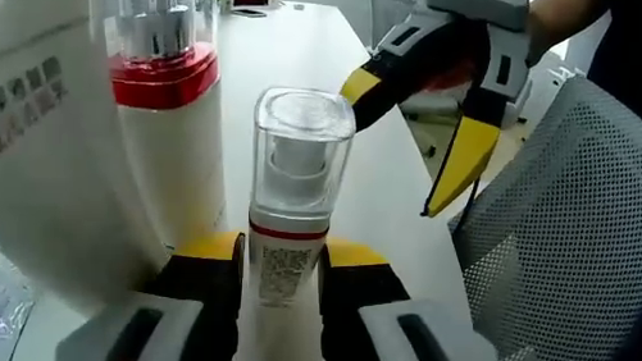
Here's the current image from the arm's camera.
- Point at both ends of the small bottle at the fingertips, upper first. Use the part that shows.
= (309,89) and (273,306)
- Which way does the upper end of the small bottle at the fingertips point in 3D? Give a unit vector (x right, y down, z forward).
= x=0.17, y=-0.76, z=-0.62
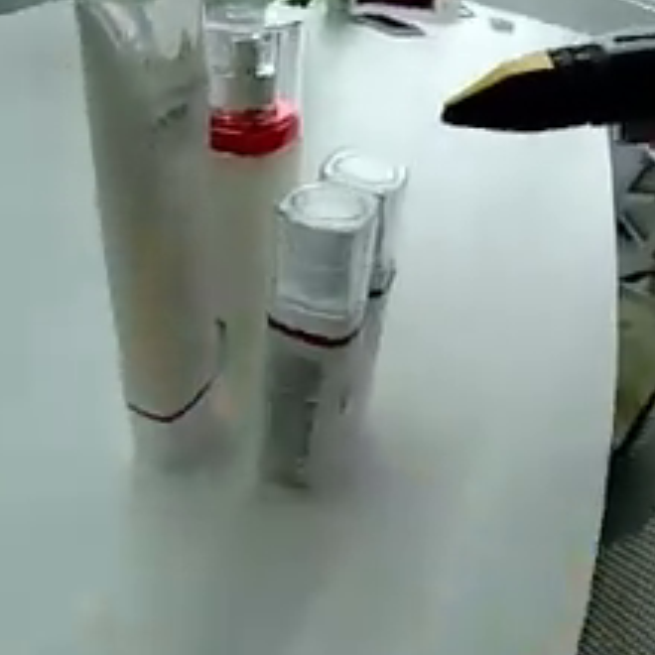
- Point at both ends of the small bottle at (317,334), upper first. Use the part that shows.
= (333,183) and (298,485)
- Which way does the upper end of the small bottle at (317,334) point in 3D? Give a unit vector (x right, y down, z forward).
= x=0.10, y=-0.80, z=-0.59
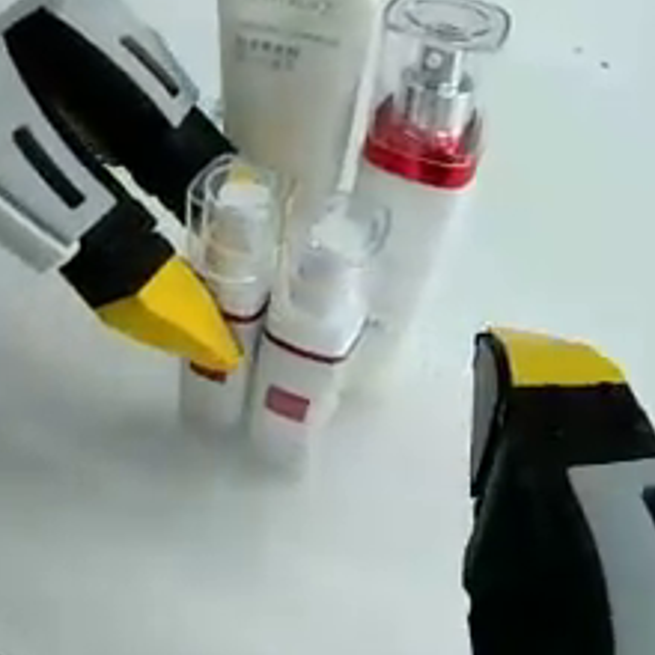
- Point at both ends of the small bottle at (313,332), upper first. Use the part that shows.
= (347,196) and (270,464)
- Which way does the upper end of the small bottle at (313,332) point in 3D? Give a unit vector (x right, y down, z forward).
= x=0.19, y=-0.70, z=-0.69
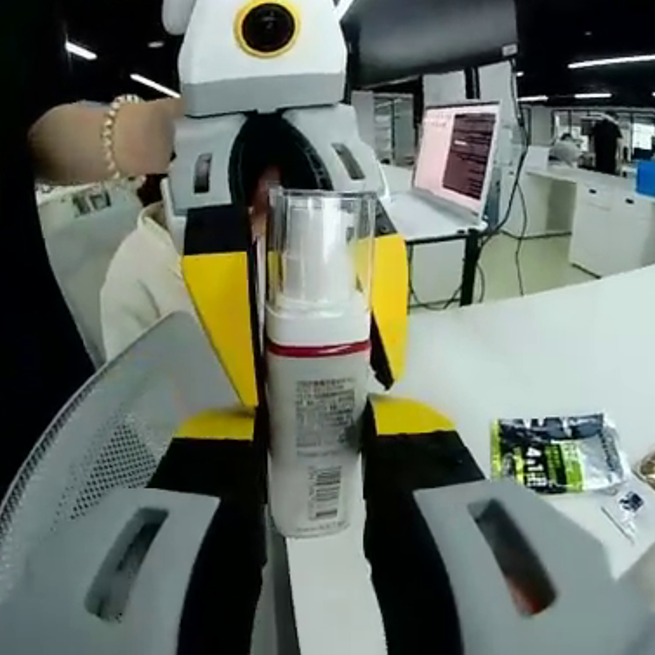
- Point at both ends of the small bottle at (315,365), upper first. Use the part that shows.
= (323,190) and (307,537)
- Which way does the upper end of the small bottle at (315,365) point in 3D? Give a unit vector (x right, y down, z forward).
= x=0.05, y=-0.97, z=-0.24
